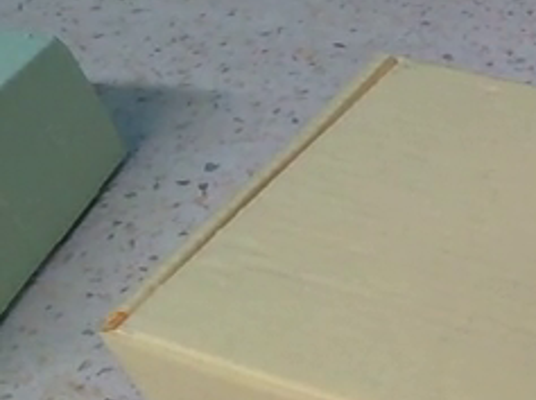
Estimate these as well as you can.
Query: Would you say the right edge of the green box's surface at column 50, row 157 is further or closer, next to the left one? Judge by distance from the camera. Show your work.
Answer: Normal (right, down, forward): (0.87, 0.05, -0.49)
Result: further
